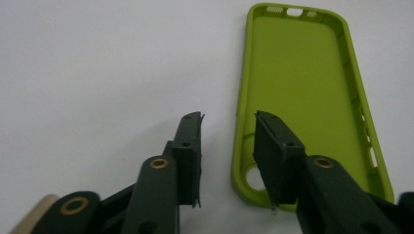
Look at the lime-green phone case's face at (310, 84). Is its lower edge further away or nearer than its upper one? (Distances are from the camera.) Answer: nearer
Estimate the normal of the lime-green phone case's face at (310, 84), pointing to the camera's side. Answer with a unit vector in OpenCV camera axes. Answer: (0.02, -0.47, -0.88)
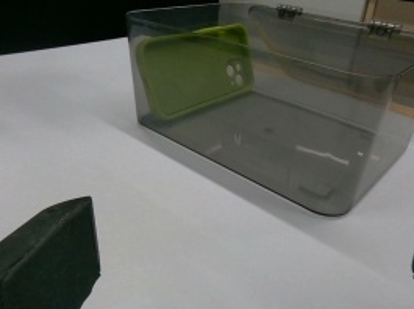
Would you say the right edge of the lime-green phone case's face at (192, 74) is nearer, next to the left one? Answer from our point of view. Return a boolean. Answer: true
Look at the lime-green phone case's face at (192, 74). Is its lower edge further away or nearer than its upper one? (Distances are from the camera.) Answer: further away
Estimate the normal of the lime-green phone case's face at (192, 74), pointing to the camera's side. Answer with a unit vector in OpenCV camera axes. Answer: (-0.69, 0.35, -0.64)
